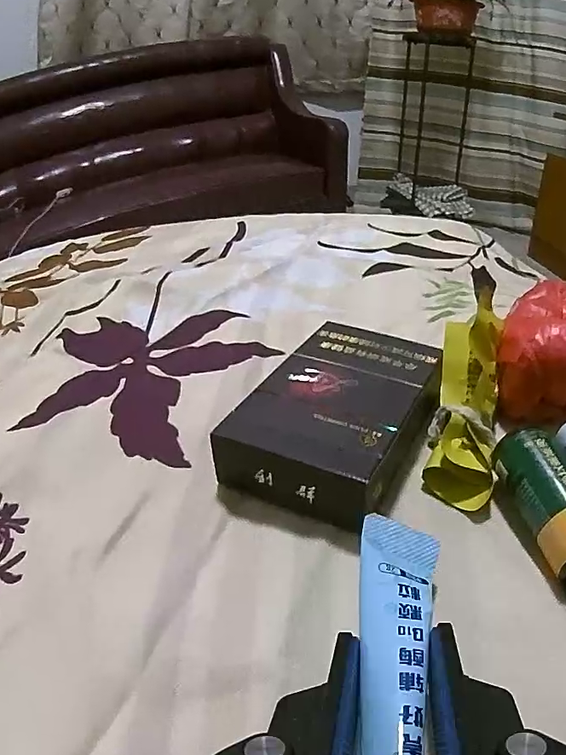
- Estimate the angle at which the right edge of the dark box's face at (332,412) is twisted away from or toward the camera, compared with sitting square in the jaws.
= 4° away from the camera
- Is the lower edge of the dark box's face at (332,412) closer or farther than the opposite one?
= closer
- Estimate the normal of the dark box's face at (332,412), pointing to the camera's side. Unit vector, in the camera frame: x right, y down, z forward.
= (-0.05, -0.83, -0.55)
